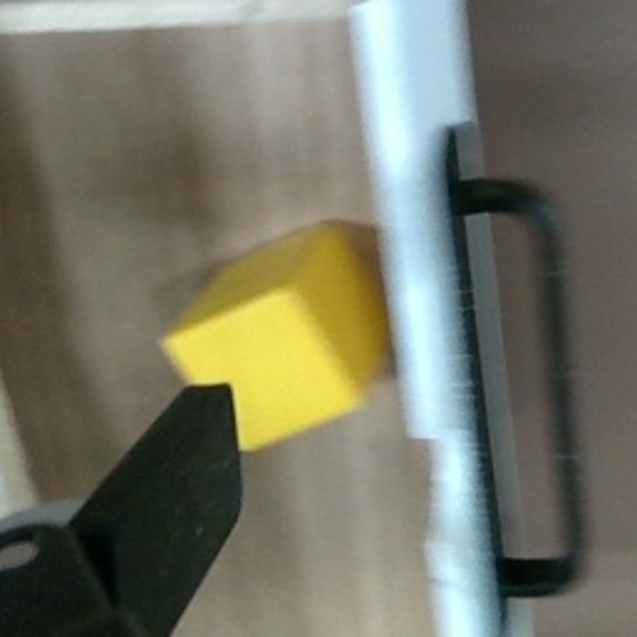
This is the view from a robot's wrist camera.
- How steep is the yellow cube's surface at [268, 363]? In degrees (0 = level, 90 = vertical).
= 2 deg.
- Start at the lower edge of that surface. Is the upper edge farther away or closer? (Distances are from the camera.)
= Closer.
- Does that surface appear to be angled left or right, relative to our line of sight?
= Left.
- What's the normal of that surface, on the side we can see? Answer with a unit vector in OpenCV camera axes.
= (-0.32, 0.55, -0.77)
